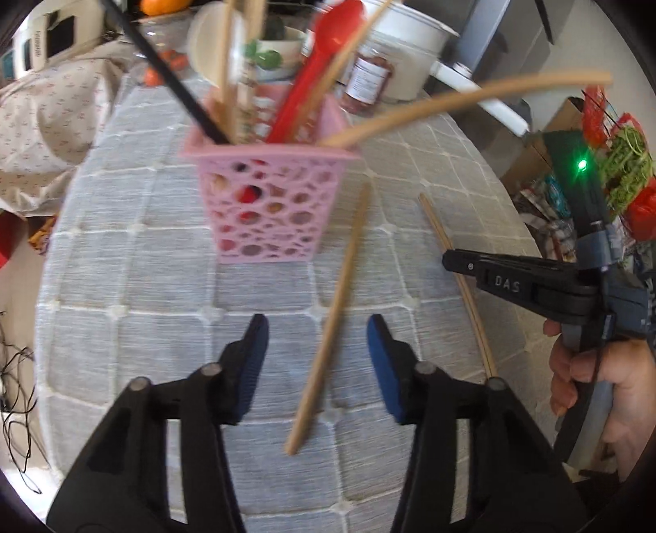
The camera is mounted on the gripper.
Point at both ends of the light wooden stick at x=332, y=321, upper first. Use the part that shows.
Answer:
x=368, y=184 and x=290, y=455
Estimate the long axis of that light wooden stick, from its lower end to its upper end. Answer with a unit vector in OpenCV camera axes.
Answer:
[0.26, -0.81, 0.52]
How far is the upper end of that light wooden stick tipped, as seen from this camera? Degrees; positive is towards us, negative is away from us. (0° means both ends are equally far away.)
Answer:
-28
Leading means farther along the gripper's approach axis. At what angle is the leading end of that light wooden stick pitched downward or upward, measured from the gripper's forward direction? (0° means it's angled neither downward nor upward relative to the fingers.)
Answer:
Up by 41 degrees.
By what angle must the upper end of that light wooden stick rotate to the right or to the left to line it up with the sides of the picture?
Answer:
Turn it left by 16 degrees.
